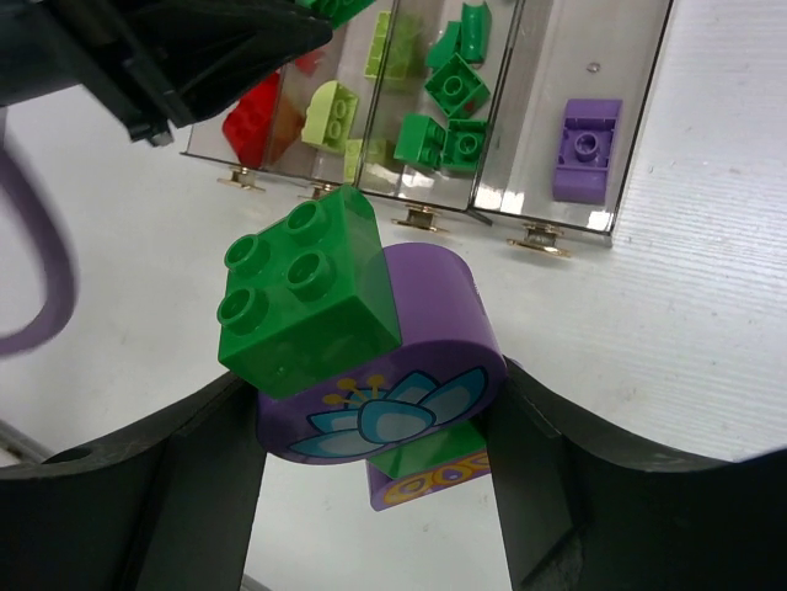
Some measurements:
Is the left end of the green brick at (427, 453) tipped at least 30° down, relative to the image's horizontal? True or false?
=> false
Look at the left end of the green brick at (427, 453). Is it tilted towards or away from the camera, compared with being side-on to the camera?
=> away from the camera
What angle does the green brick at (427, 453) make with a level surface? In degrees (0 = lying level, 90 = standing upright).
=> 10°
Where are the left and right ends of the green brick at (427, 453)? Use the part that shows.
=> (372, 473) and (481, 432)
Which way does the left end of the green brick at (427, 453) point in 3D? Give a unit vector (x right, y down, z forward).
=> x=-0.89, y=0.41, z=0.22
